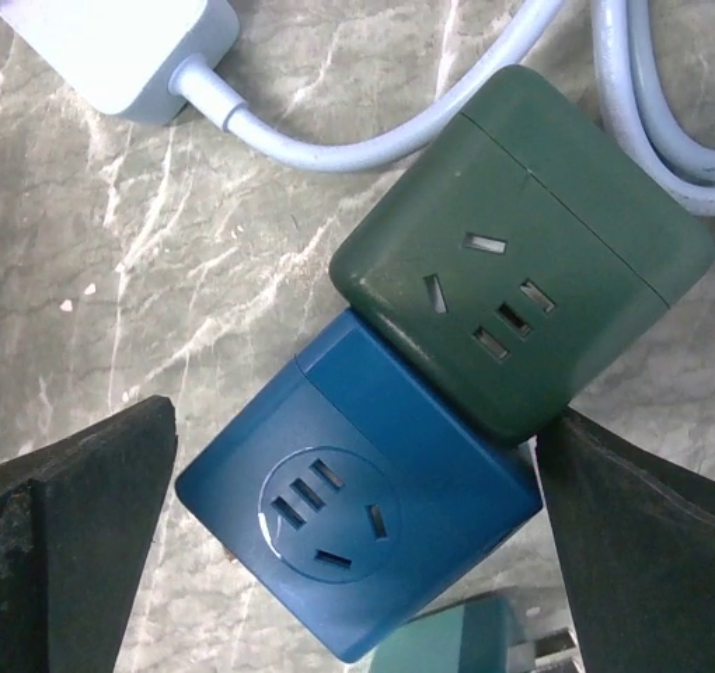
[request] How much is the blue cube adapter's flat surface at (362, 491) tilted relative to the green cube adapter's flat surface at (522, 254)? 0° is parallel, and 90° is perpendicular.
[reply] 0°.
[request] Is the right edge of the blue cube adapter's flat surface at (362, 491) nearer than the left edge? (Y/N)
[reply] Y
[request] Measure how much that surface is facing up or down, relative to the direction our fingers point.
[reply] 41° up.
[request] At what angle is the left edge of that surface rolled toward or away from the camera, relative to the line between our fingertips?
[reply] 8° away.
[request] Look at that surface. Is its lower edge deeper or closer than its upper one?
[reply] Deeper.
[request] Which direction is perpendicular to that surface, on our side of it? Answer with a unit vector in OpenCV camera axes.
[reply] (-0.17, 0.16, -0.97)
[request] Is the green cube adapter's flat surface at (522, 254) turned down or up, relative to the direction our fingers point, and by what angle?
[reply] 41° up.
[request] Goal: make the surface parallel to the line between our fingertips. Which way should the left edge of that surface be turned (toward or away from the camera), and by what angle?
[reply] Turn it 8° toward the camera.
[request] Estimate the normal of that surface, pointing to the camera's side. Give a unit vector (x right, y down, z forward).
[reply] (-0.17, 0.15, -0.97)
